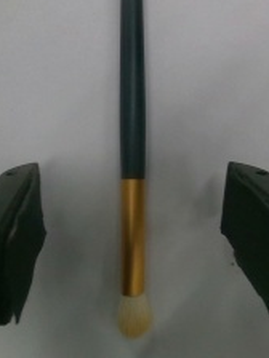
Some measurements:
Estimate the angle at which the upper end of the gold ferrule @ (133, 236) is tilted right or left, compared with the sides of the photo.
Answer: Right by 1 degree
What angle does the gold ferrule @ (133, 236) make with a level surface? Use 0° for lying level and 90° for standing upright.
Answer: 0 degrees
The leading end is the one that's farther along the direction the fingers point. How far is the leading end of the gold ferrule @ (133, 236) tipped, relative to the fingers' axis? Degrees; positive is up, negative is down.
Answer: 73
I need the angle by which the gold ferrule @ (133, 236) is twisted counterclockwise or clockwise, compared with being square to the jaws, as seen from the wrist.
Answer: Clockwise by 1 degree
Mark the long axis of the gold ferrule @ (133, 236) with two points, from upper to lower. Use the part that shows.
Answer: (134, 179) and (131, 296)
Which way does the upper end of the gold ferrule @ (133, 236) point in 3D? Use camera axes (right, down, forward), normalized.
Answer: [0.03, -1.00, -0.04]
